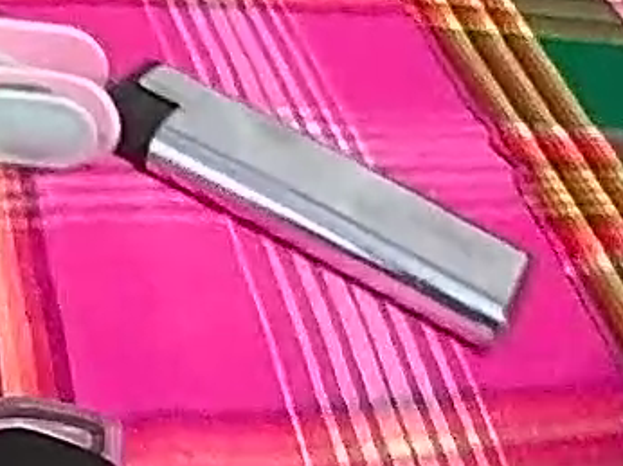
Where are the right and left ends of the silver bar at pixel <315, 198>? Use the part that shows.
<512, 311> and <113, 91>
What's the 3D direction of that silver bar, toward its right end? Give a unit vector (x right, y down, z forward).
(0.86, 0.48, -0.16)
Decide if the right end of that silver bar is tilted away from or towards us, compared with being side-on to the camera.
towards us
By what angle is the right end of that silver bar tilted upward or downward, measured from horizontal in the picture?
downward by 29°
